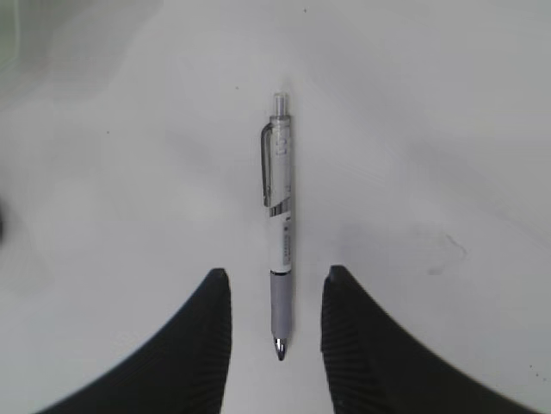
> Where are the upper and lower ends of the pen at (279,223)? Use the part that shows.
(275,93) and (283,360)
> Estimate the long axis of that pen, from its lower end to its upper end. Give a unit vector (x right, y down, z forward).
[-0.03, -0.96, -0.26]
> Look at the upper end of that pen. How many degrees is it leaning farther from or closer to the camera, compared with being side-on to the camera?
19° closer
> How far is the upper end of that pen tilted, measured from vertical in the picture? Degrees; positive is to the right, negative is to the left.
-2
